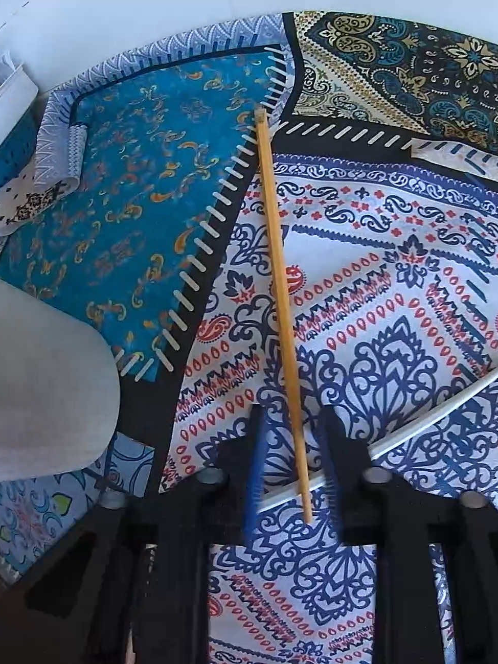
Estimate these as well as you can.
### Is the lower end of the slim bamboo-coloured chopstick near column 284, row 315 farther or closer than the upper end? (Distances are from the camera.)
closer

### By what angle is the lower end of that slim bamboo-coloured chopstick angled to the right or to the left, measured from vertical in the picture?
to the right by 7 degrees

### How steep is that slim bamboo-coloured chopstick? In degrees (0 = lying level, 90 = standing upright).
0 degrees

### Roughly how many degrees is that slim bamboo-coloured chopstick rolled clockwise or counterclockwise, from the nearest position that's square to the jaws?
counterclockwise by 8 degrees

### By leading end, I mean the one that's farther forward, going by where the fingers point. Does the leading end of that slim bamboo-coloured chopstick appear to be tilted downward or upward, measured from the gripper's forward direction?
upward

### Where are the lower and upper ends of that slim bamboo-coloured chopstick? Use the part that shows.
column 309, row 523 and column 259, row 107

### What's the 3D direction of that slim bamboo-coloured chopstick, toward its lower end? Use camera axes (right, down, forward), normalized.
(0.08, 0.96, -0.27)

